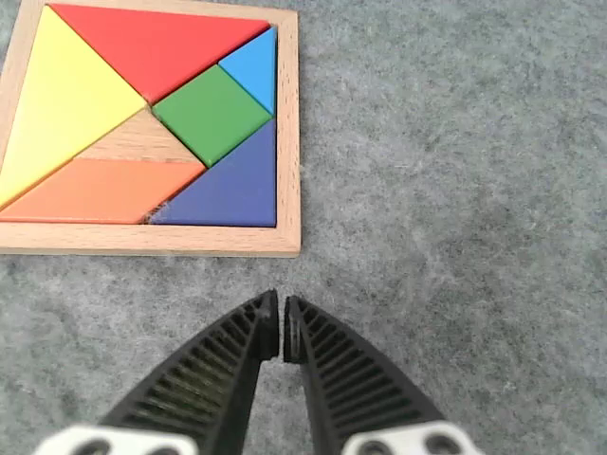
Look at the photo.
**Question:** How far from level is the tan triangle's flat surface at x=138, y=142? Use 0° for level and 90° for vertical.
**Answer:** 1°

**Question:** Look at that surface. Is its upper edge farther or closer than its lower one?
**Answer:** farther

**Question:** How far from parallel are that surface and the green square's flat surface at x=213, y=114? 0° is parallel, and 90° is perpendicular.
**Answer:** 1°

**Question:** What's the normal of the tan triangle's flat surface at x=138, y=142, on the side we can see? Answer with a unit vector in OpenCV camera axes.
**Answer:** [0.12, -0.32, -0.94]

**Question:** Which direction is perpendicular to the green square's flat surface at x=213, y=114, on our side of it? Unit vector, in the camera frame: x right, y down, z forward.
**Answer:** [0.10, -0.31, -0.94]

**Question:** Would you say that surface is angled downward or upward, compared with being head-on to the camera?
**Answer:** upward

